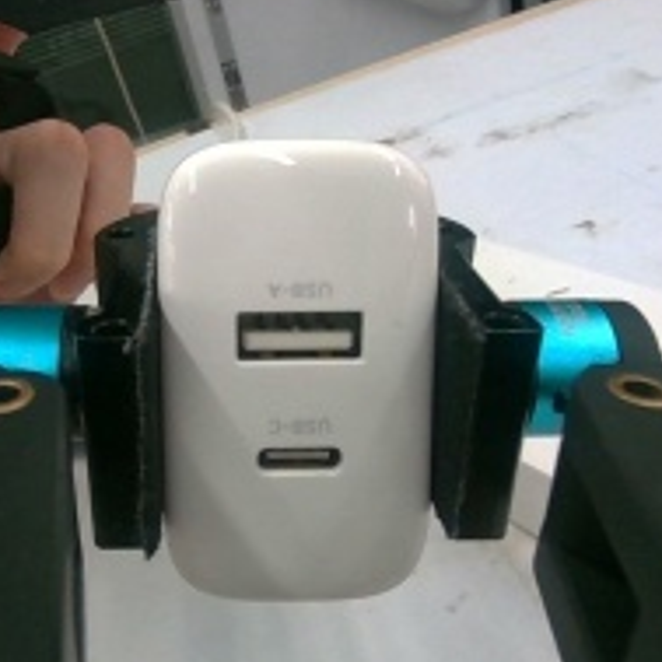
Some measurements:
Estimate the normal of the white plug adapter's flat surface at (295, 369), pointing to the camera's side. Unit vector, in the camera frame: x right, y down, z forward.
[0.10, 0.15, -0.98]
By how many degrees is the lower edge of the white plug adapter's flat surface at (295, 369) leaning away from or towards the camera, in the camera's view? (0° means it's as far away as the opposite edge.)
Away from the camera by 11°
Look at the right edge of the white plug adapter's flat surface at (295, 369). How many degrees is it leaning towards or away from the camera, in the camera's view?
Away from the camera by 3°
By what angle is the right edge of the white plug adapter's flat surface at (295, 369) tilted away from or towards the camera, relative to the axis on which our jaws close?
Towards the camera by 3°
